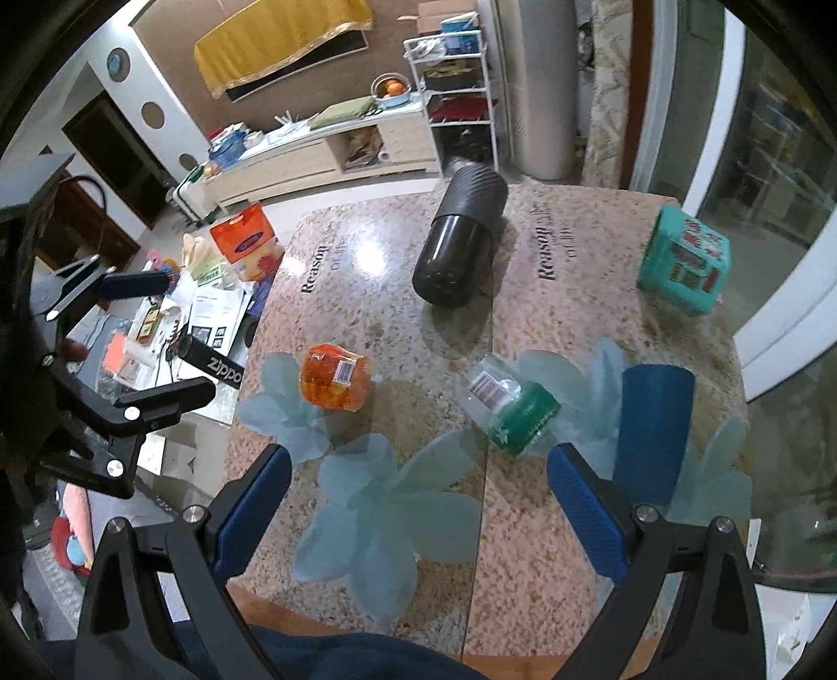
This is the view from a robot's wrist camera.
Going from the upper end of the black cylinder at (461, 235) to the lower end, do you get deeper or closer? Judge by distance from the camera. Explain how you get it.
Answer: Ends: lower (436, 306); upper (486, 165)
Axis, upper to lower (right, down, forward): x=-0.33, y=0.92, z=-0.21
Result: closer
